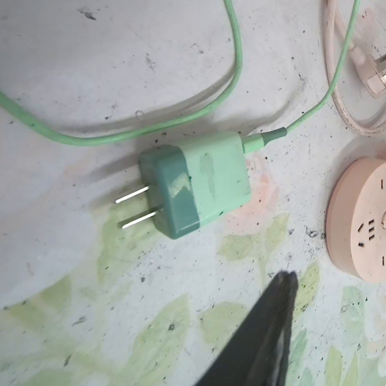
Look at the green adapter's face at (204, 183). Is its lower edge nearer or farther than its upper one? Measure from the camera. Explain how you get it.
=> Normal (right, down, forward): x=0.41, y=0.18, z=-0.90
Result: Farther
